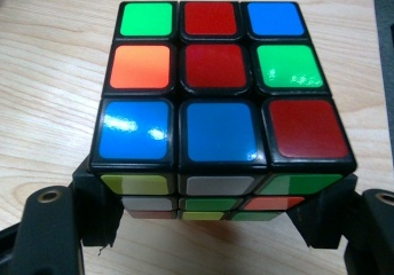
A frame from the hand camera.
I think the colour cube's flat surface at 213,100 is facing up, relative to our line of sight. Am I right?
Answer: yes
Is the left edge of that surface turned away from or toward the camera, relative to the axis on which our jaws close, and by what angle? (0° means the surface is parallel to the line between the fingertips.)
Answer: away from the camera by 3 degrees
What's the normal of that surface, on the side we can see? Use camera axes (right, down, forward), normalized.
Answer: (0.03, -0.44, -0.90)
